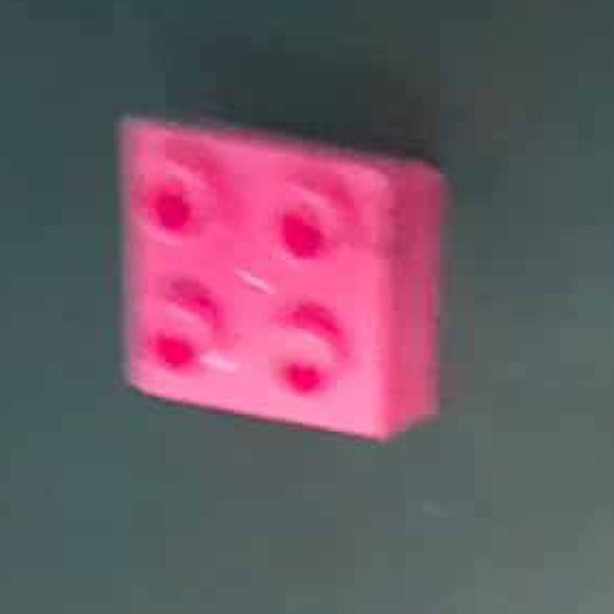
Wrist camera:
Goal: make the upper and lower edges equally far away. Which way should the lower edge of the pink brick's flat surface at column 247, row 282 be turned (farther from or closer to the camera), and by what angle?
turn it closer to the camera by 5 degrees
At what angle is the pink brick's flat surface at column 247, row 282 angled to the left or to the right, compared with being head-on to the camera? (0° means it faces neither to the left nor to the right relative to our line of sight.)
to the left by 27 degrees
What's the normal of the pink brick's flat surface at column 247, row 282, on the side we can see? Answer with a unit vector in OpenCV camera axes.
(-0.43, 0.08, -0.90)
